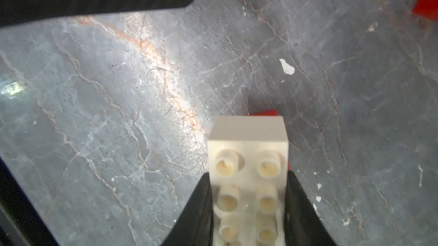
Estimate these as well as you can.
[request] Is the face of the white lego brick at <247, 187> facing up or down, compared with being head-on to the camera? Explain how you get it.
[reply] Normal (right, down, forward): (-0.19, 0.39, -0.90)
Result: Down
